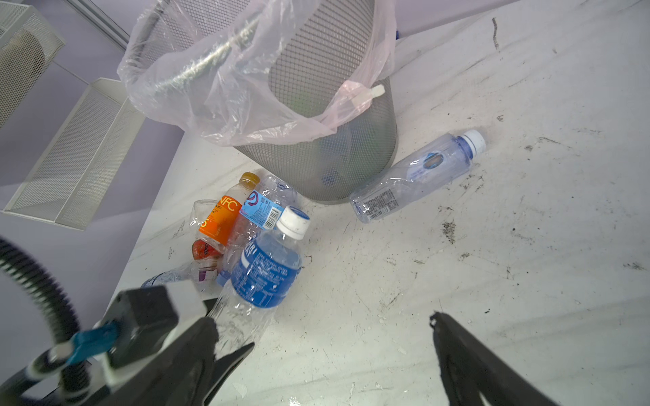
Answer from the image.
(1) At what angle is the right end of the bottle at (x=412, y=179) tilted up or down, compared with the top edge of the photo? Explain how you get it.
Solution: Ends: right (x=482, y=136); left (x=355, y=214)
Result: 31 deg up
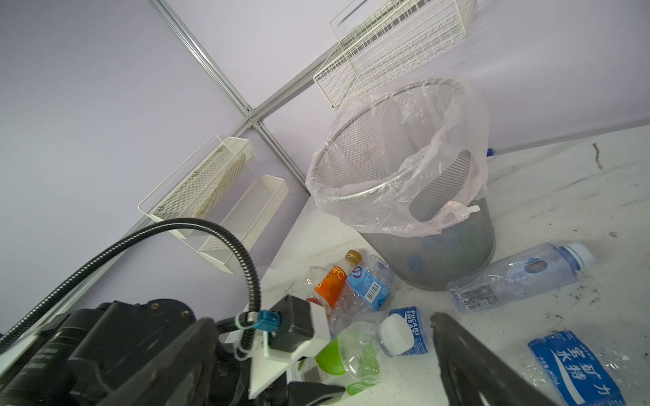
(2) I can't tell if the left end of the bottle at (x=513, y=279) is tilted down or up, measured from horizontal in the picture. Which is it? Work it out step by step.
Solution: Ends: left (x=454, y=301); right (x=589, y=251)
Result: down
